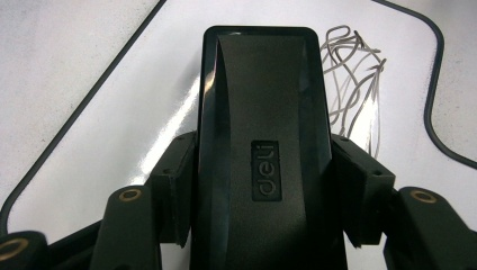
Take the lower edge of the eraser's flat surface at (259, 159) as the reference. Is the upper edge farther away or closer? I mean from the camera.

farther away

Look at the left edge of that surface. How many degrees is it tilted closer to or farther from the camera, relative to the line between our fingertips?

closer to the camera by 2°

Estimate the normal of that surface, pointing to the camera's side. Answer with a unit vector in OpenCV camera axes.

(0.04, -0.29, -0.96)

